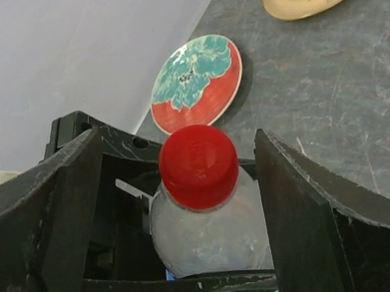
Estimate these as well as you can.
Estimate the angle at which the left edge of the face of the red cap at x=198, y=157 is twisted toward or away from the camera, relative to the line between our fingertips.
1 degree away
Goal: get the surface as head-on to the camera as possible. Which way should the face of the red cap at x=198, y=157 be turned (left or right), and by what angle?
Turn it 1 degree left
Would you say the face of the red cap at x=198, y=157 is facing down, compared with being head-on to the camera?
No
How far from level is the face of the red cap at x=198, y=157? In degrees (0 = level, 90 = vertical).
37 degrees
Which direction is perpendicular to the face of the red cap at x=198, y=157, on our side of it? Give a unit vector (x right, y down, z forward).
[0.01, -0.44, -0.90]
